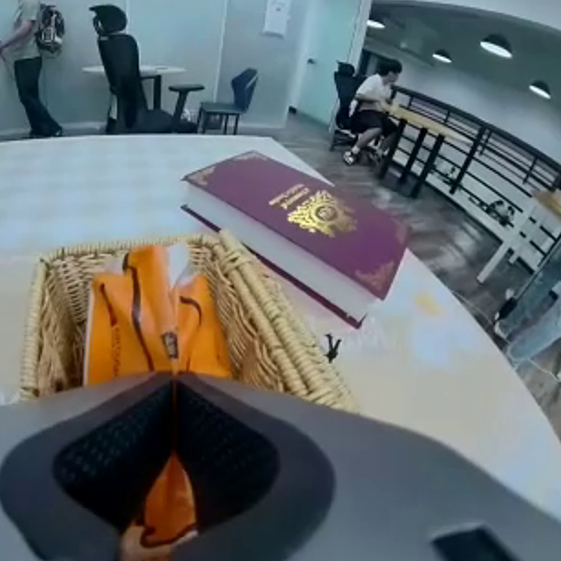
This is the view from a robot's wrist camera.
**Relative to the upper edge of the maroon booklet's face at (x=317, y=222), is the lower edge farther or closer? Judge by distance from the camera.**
closer

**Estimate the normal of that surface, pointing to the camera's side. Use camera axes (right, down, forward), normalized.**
x=0.28, y=-0.65, z=-0.70

